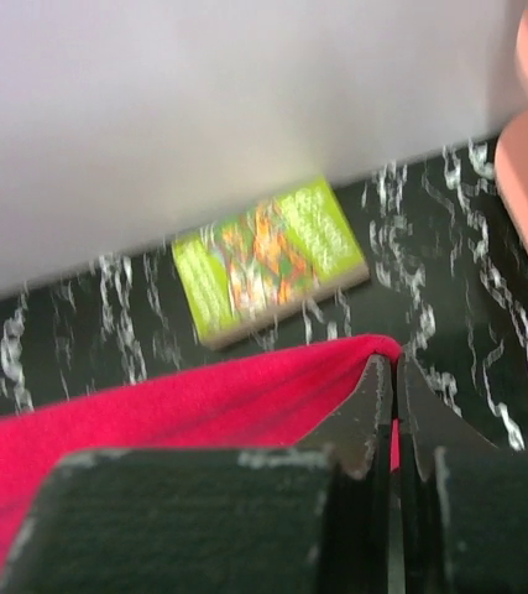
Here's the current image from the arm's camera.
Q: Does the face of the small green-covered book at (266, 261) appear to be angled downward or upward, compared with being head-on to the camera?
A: Up
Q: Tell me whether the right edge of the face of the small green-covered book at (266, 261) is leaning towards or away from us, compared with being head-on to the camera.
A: Towards
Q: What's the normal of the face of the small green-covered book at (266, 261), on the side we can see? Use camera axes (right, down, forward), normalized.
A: [-0.34, -0.35, -0.87]
